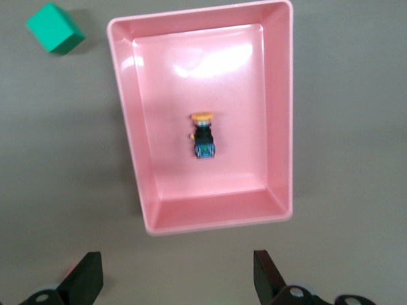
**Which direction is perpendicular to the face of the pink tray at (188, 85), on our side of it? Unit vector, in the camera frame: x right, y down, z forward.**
(0.04, 0.29, -0.96)

